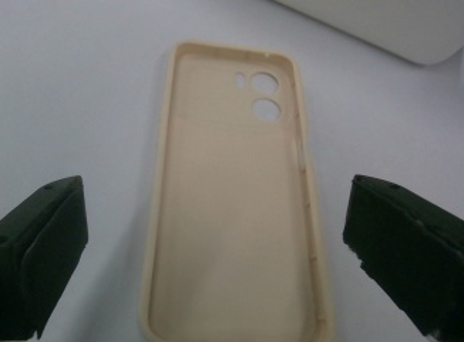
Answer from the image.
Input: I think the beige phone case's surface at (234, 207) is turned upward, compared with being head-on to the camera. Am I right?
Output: yes
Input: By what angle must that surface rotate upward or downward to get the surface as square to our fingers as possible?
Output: turn it downward by 44 degrees
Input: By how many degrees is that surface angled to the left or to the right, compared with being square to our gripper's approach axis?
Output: to the right by 10 degrees
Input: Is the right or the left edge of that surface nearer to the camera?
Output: the left edge
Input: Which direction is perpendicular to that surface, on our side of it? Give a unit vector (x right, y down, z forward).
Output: (0.26, -0.45, -0.86)
